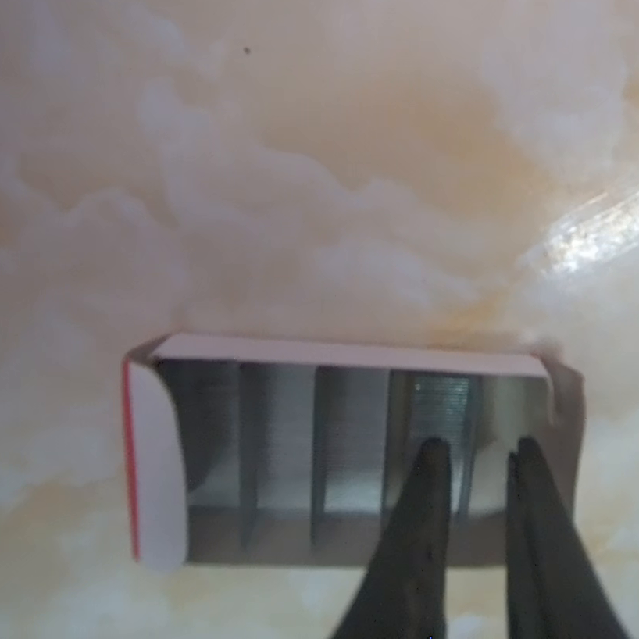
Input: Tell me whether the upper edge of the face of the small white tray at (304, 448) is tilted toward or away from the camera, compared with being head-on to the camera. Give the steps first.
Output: Normal (right, down, forward): [-0.06, 0.49, -0.87]
Result: Toward.
